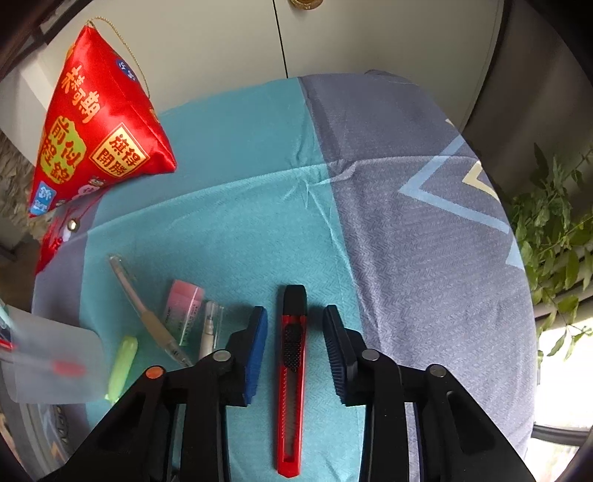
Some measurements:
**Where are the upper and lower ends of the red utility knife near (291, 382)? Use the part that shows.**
(294, 284) and (287, 478)

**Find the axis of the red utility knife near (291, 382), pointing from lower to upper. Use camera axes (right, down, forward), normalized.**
(0.03, -0.94, 0.33)

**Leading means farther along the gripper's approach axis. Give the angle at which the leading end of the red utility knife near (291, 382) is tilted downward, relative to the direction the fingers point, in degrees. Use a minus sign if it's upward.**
-59

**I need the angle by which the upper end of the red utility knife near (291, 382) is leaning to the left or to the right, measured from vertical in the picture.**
Right by 2 degrees

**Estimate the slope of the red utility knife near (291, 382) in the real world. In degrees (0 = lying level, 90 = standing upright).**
5 degrees

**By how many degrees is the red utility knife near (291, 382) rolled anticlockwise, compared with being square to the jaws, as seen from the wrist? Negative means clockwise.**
-2

